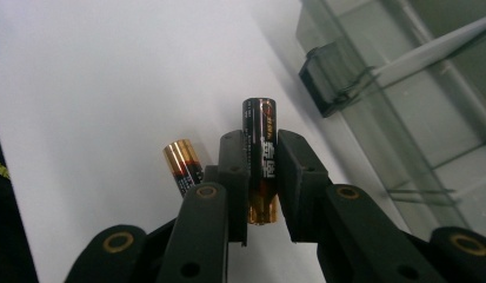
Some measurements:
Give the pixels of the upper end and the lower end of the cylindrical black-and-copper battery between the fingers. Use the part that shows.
(x=259, y=98) and (x=264, y=224)
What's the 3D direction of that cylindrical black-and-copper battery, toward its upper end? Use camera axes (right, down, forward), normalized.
(-0.03, -0.99, 0.12)
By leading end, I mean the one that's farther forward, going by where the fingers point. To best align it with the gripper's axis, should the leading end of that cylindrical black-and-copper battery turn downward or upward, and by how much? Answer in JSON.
{"turn": "down", "degrees": 65}
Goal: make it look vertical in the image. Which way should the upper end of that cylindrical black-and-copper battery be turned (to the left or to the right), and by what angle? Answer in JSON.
{"turn": "right", "degrees": 2}
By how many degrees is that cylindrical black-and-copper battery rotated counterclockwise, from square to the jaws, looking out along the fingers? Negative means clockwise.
2
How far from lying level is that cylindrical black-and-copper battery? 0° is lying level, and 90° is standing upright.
3°
